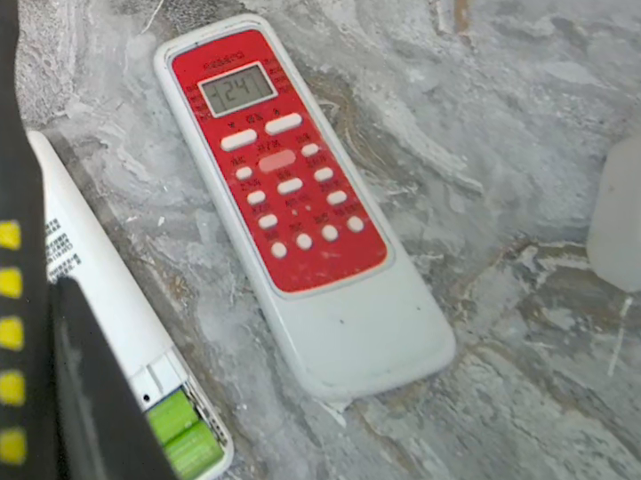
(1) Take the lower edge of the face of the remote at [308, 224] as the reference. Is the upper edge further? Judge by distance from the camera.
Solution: yes
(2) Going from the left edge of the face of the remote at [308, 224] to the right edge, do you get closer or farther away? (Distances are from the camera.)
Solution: farther away
